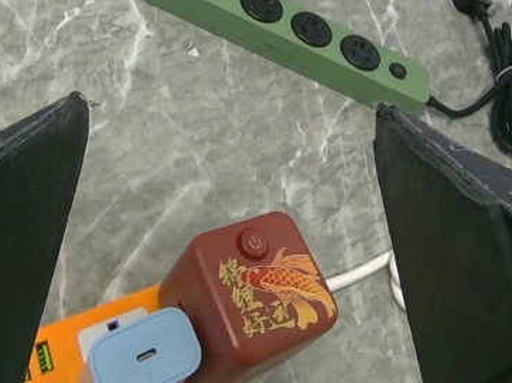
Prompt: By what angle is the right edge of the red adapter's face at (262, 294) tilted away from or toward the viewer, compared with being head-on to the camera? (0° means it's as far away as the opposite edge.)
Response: 23 degrees away

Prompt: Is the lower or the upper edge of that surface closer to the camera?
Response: lower

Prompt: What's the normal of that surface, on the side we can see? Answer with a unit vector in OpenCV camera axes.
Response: x=0.37, y=-0.46, z=-0.81

